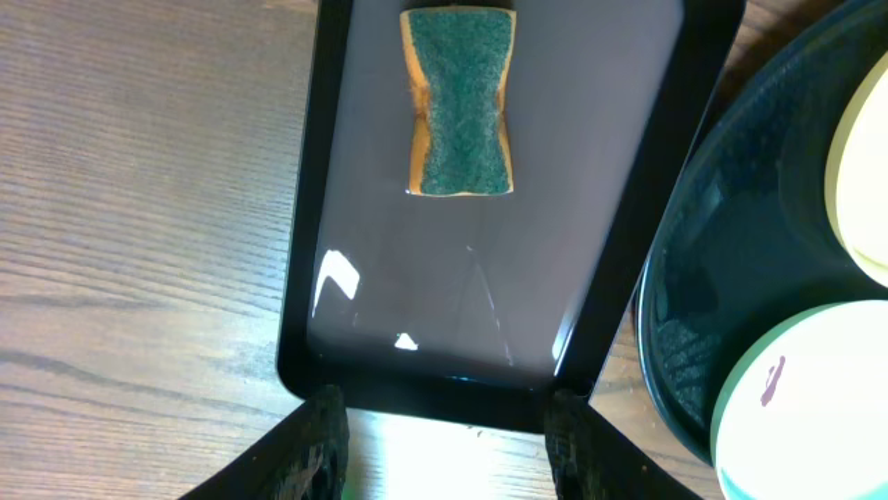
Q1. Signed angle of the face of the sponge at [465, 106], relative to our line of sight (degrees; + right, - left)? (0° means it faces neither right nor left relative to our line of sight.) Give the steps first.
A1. Normal (right, down, forward): [0.08, 0.33, -0.94]
Result: 7

